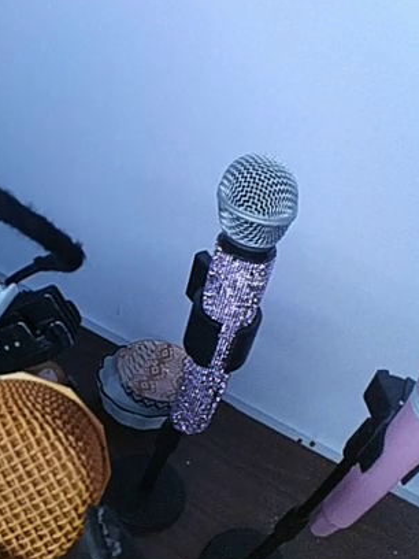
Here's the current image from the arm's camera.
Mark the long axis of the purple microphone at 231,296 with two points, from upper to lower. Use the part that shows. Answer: 263,155 and 184,433
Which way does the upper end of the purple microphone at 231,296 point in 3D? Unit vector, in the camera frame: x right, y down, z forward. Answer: x=0.20, y=-0.80, z=-0.57
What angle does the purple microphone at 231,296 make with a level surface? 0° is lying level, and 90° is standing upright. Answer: 84°.
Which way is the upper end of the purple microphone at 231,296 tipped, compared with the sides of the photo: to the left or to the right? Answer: Right.
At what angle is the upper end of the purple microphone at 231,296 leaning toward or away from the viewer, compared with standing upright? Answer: Toward by 5°.
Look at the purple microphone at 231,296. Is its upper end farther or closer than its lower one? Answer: Closer.
